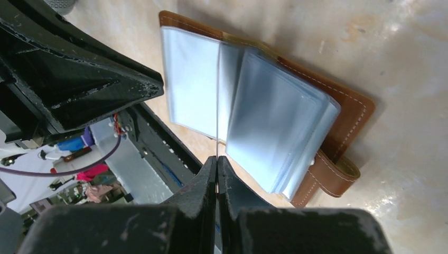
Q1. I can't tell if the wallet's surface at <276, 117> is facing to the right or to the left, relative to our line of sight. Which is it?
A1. Left

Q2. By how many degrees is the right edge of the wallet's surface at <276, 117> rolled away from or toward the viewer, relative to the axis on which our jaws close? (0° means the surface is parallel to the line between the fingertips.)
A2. 46 degrees toward

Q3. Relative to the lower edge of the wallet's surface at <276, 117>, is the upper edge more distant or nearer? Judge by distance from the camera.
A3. Nearer

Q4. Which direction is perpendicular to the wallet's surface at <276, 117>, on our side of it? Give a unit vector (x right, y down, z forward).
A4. x=-0.72, y=0.39, z=-0.57

